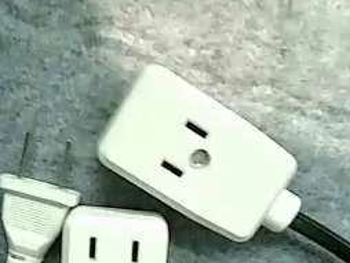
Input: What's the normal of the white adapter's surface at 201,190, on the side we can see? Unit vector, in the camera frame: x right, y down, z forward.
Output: (0.14, -0.02, -0.99)
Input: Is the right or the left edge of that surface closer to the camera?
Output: the left edge
